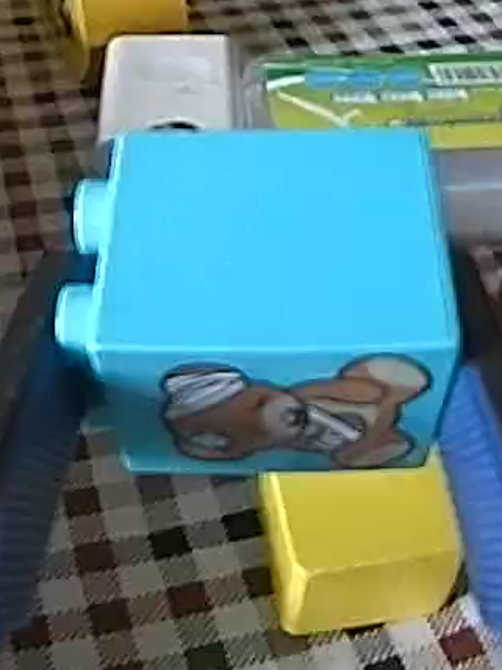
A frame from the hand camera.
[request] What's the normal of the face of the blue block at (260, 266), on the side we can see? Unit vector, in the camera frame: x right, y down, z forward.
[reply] [-0.03, -0.52, -0.85]
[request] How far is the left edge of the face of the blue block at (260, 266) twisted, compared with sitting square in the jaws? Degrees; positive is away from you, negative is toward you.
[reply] 2
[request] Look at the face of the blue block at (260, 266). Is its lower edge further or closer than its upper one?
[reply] Closer.
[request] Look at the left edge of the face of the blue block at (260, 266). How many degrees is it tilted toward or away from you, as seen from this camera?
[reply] Away from me by 1°.
